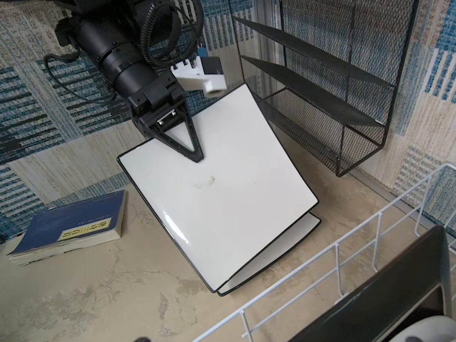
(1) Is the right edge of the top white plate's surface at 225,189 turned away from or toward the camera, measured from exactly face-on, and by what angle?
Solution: Away from the camera by 8°
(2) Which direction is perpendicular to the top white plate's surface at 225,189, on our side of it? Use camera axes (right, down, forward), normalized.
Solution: (0.14, -0.18, -0.97)
